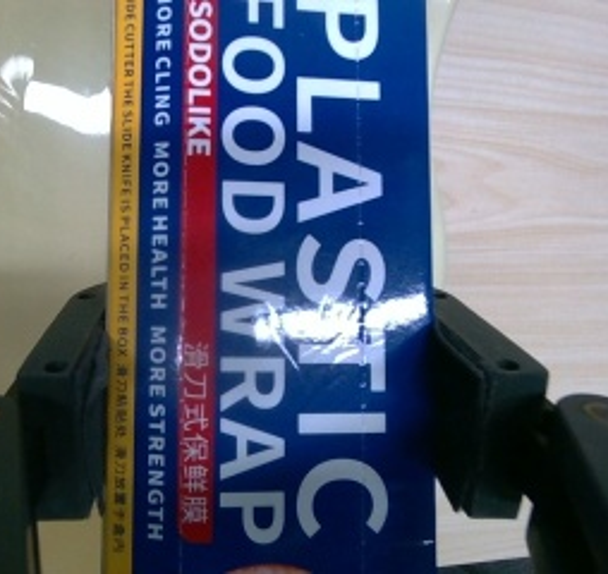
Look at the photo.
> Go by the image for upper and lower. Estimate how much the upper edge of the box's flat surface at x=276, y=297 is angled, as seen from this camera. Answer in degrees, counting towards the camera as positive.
-4
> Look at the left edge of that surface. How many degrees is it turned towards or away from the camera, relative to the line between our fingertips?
towards by 4 degrees
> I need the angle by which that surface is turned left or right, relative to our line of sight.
right by 11 degrees
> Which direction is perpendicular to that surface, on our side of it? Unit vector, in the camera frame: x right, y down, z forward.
[0.24, -0.09, -0.97]
